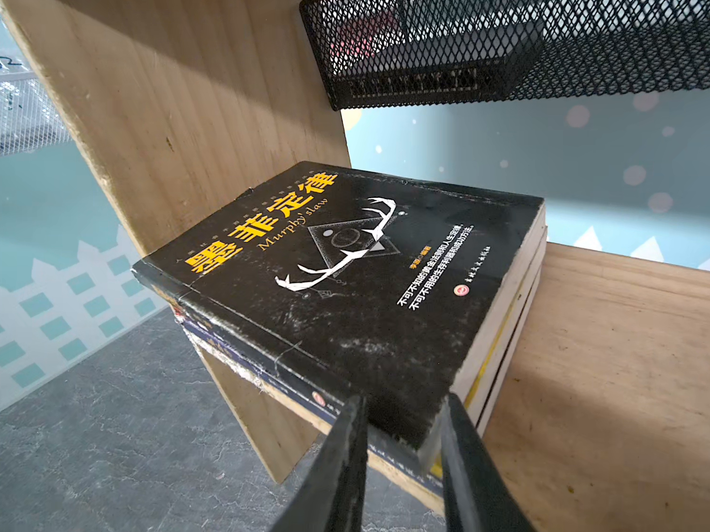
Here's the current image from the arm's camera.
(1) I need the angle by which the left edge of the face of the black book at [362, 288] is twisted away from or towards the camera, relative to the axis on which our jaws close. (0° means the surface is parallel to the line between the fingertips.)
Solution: Away by 10°.
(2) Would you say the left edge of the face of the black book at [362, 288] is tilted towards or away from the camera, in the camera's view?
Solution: Away.
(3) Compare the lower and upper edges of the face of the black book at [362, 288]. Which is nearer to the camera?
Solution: Lower.
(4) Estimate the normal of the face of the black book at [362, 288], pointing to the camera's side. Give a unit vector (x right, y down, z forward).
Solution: x=-0.25, y=-0.75, z=-0.61
